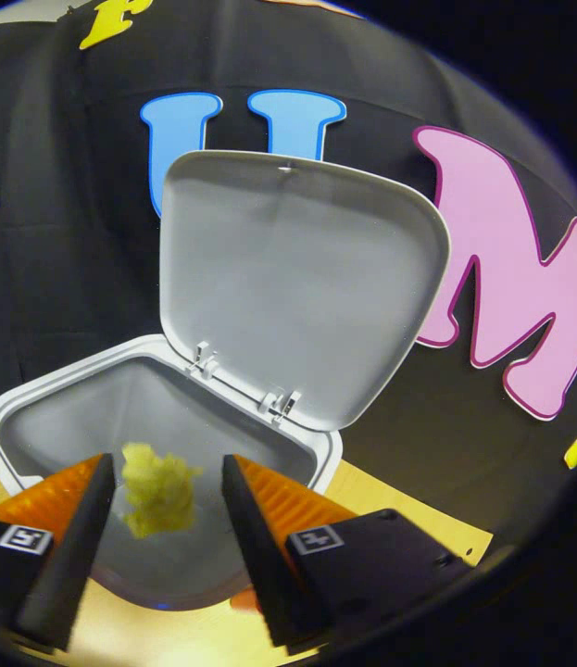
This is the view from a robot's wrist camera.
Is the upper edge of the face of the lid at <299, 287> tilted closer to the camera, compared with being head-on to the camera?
Yes

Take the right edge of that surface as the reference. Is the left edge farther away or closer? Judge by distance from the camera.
Farther away

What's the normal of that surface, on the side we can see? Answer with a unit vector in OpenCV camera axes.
[-0.41, 0.36, -0.84]

